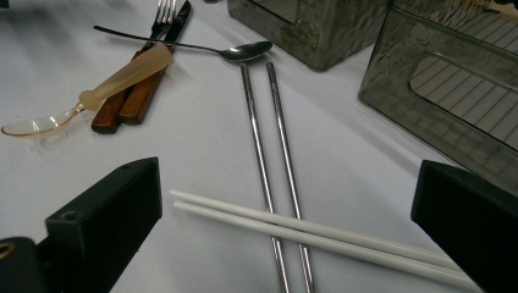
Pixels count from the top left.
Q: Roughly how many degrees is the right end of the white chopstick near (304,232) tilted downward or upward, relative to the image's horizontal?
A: Downward by 14 deg.
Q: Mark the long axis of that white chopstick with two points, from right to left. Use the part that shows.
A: (479,277) and (168,197)
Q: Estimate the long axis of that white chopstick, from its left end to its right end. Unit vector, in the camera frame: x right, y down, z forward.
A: (0.97, 0.20, -0.17)
